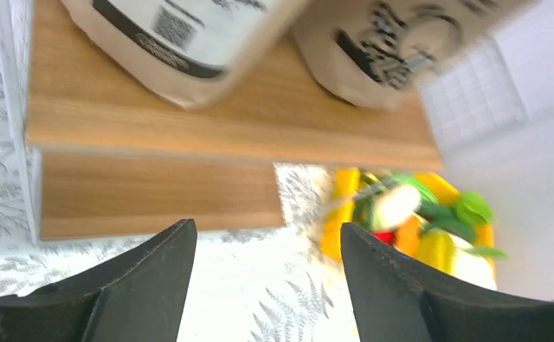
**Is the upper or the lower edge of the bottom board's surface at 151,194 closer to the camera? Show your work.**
Normal (right, down, forward): x=0.54, y=-0.34, z=-0.77
Result: Lower.

